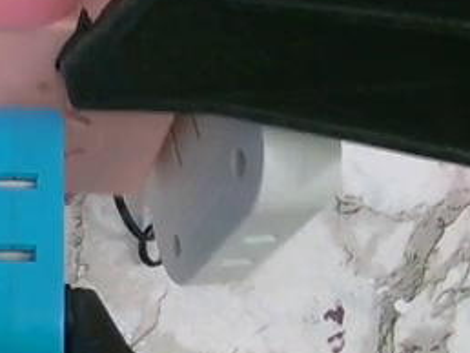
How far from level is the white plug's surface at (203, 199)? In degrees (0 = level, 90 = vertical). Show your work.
Normal (right, down, forward): [-0.86, 0.12, -0.50]
Up: [0.49, -0.07, -0.87]
Result: 90°
